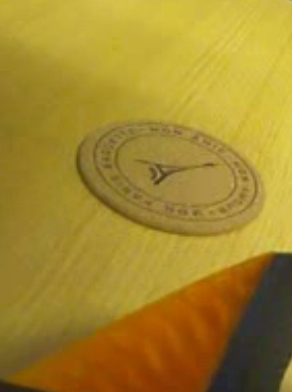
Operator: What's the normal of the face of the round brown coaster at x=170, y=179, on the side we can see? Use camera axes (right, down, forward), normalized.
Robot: x=0.20, y=-0.74, z=-0.65
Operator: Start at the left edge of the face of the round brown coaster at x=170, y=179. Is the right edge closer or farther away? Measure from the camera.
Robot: farther away
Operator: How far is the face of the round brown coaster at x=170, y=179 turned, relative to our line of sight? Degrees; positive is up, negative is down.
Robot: 51
